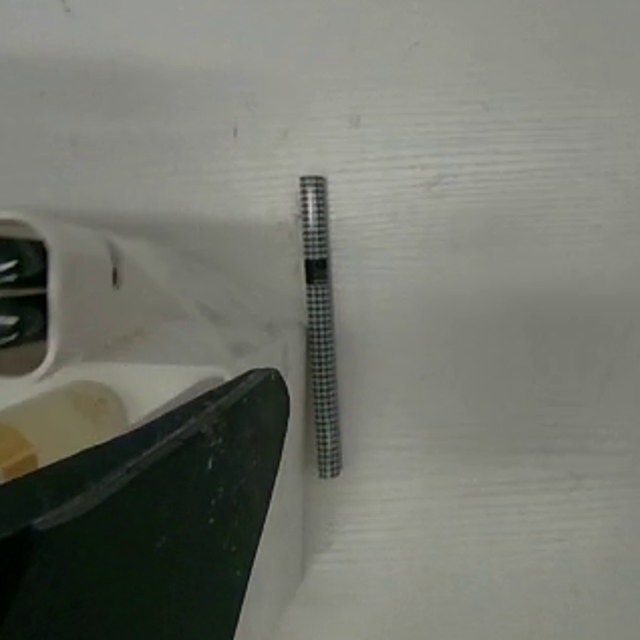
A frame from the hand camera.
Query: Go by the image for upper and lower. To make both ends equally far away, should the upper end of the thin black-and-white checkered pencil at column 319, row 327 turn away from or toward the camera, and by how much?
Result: Turn it away from the camera by 8 degrees.
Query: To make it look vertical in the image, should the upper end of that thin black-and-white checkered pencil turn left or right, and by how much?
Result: Turn it right by 3 degrees.
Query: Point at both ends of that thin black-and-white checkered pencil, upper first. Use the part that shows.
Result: column 311, row 175 and column 327, row 479
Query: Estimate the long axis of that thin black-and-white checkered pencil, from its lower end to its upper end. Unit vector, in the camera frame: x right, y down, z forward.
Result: [-0.05, -0.99, -0.12]
